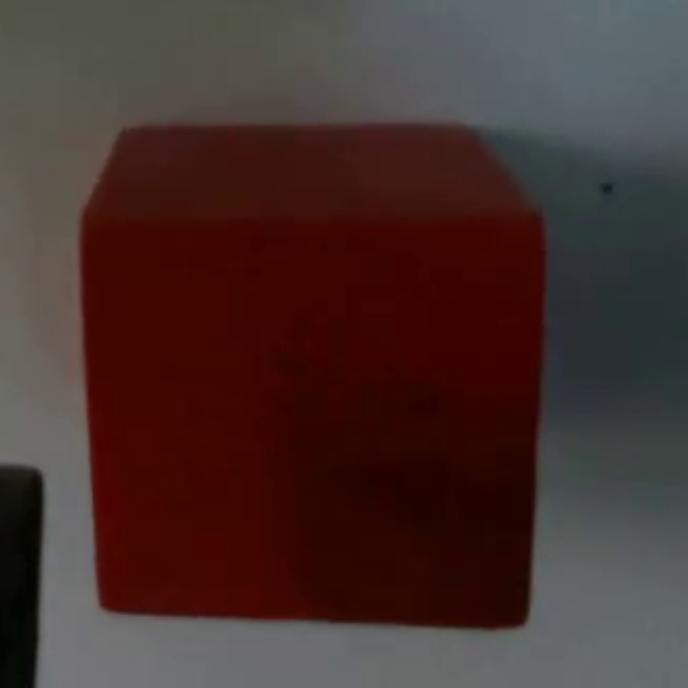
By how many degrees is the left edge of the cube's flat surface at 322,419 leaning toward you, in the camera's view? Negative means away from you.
2

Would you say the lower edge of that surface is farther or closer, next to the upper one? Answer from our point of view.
farther

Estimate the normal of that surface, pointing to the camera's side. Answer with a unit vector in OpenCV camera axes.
(0.05, 0.31, -0.95)

